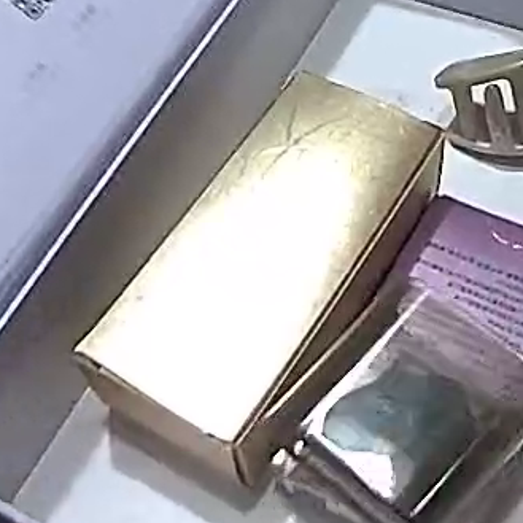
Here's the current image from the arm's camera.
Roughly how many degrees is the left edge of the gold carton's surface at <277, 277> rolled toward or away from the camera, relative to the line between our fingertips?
3 degrees away

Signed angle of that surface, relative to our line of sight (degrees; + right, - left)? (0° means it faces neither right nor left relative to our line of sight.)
-2

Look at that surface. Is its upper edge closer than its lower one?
no

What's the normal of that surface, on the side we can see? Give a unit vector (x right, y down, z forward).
x=-0.05, y=-0.49, z=-0.87

